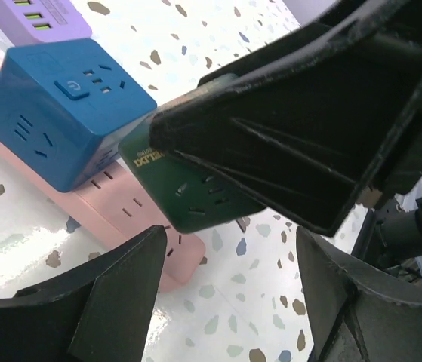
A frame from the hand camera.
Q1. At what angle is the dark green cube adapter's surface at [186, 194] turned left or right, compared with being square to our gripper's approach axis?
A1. 7 degrees left

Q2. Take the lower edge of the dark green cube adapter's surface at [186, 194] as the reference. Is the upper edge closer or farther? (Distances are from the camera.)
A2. closer

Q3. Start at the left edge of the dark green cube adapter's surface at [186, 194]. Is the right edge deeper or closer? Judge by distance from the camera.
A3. closer

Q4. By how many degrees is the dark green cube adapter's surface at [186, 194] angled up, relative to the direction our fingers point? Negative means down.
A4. 18

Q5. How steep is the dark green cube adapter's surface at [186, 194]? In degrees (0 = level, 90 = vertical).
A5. 69 degrees

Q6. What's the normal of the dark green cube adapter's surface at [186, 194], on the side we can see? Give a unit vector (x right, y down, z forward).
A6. x=-0.21, y=0.49, z=-0.85

